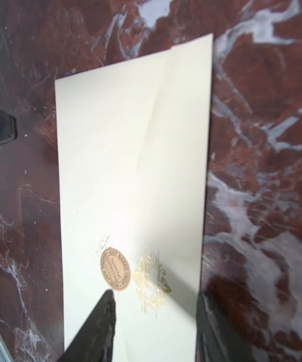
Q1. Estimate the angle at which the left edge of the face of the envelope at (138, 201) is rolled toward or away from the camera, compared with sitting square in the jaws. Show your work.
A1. Normal (right, down, forward): (-0.56, 0.08, -0.82)
Line between the fingertips: (1.00, 0.01, -0.02)
Result: away from the camera by 33°

